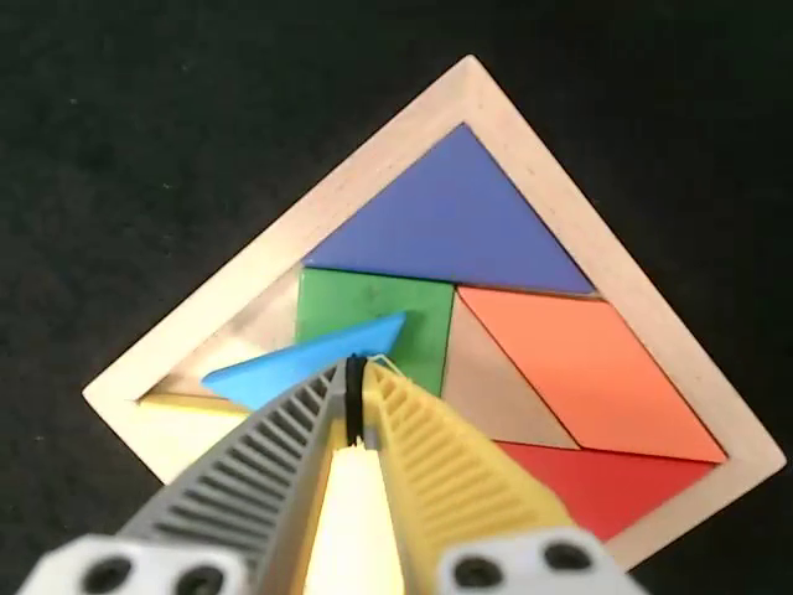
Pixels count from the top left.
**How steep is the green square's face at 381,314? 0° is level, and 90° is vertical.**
1 degree

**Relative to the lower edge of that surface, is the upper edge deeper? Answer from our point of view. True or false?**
false

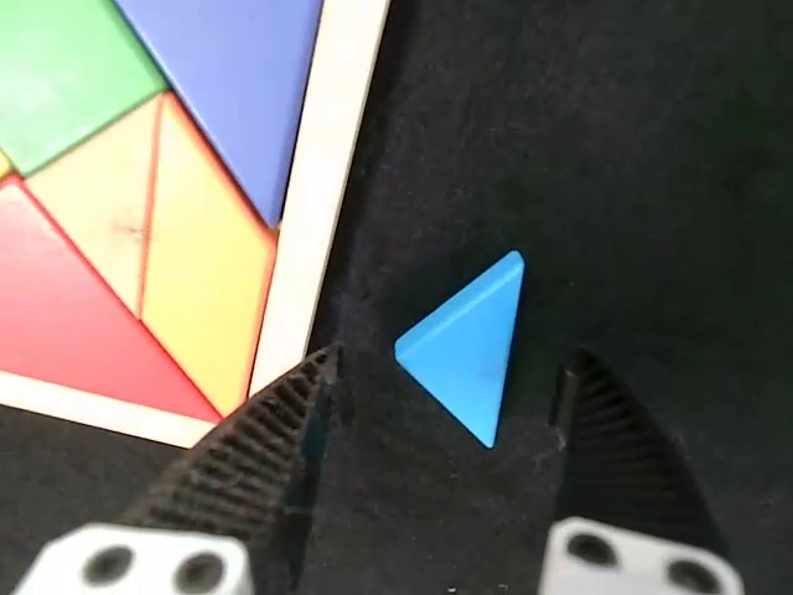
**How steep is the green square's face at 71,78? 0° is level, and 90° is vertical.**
3 degrees

